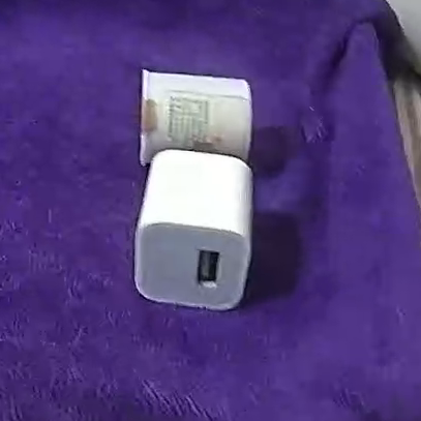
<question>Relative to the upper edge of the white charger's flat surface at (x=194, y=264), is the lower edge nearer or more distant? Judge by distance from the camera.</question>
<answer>More distant.</answer>
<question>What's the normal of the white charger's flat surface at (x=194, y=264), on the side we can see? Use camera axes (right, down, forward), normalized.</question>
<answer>x=-0.09, y=0.56, z=-0.83</answer>
